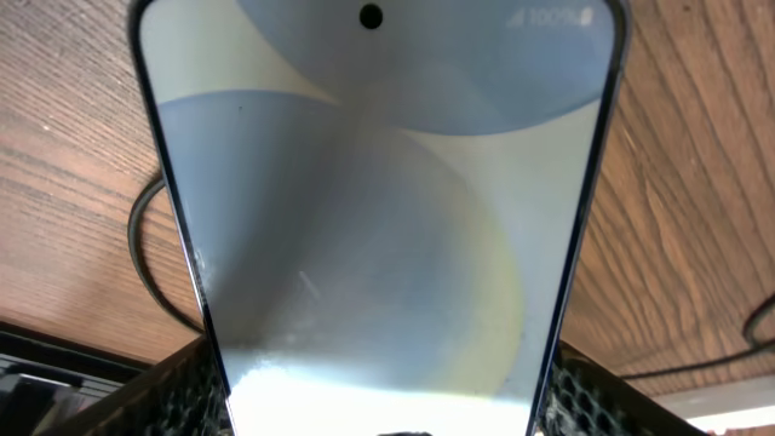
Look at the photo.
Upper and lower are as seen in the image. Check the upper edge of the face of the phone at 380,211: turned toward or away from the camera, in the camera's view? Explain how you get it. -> Normal (right, down, forward): x=-0.06, y=0.49, z=-0.87
Result: toward
